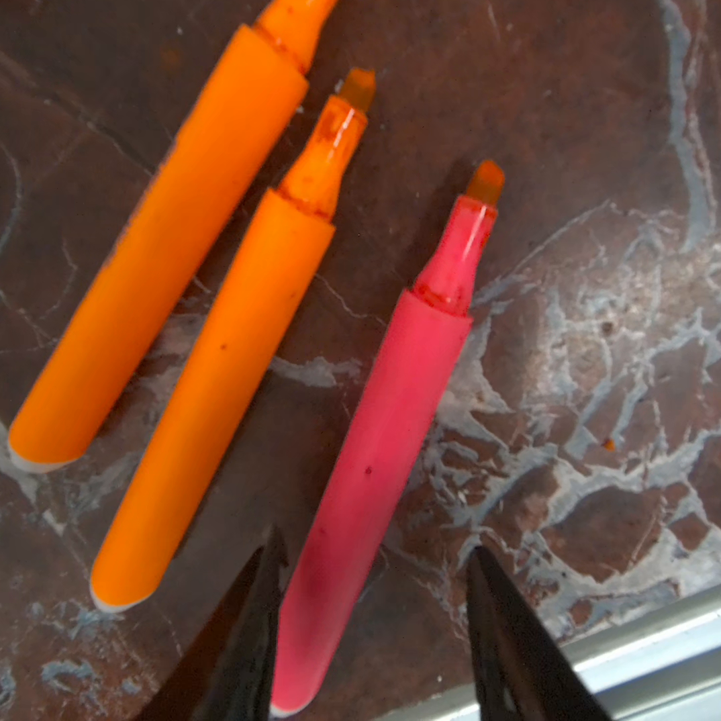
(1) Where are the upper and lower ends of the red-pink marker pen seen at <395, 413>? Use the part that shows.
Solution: <495, 162> and <275, 715>
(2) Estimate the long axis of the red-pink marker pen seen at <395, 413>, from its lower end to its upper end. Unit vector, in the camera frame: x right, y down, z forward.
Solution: [0.36, -0.89, -0.28]
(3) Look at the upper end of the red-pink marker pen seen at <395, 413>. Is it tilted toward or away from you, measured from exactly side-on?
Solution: Toward
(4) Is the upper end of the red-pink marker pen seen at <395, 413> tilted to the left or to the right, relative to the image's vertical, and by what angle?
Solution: Right by 22°
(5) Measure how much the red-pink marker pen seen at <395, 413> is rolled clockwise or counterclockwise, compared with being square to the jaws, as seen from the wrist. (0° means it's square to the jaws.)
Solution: CW by 22°
